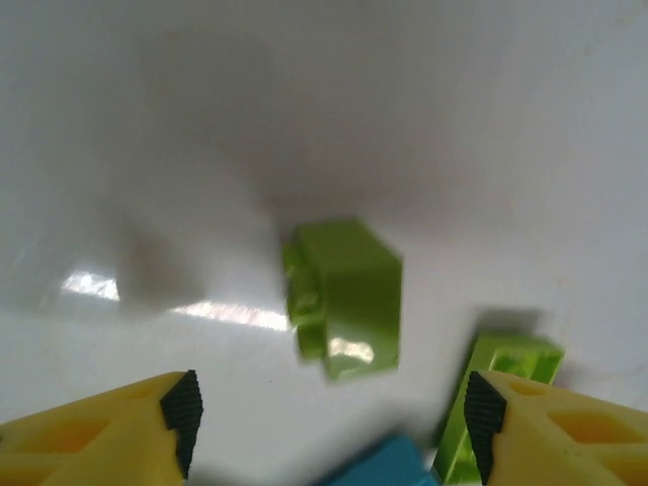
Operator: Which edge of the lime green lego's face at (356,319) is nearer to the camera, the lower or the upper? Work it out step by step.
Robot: Normal (right, down, forward): (0.23, 0.34, -0.91)
Result: The upper edge
